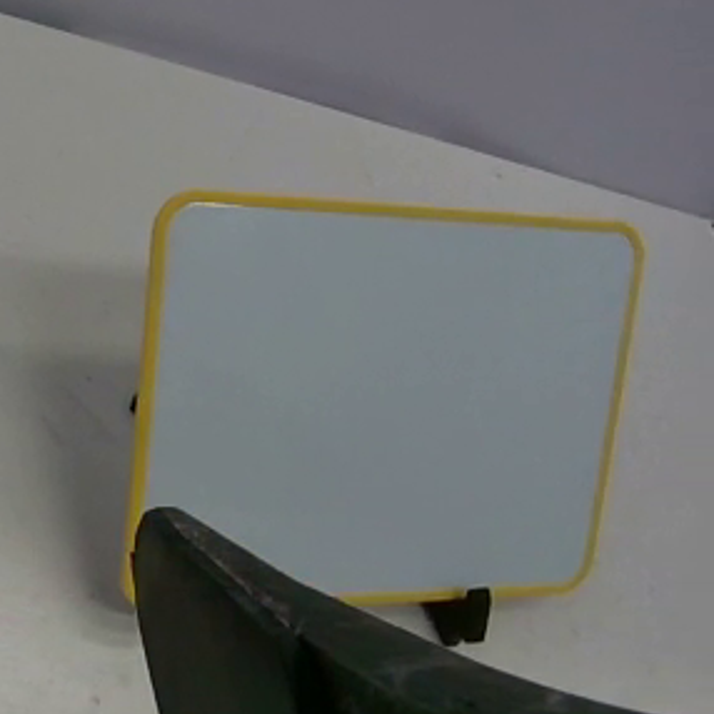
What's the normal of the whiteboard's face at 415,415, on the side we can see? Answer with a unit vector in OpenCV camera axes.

x=0.53, y=0.10, z=-0.84

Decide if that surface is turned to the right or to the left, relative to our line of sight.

Right

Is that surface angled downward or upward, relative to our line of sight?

Down

